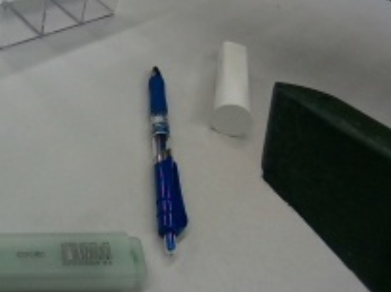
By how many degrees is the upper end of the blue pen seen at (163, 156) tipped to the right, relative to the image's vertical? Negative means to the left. -7
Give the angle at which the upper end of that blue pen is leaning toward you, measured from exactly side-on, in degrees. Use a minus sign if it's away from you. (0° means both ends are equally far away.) -42
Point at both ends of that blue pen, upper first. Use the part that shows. (152, 68) and (175, 252)
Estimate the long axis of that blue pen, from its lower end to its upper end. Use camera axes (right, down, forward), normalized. (-0.13, -0.75, 0.65)
